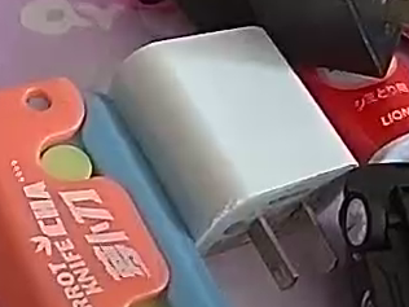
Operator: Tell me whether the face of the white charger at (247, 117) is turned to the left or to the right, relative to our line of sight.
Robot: to the right
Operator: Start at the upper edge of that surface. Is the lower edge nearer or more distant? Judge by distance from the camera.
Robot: nearer
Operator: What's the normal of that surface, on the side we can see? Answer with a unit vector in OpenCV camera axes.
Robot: [0.36, -0.58, -0.73]
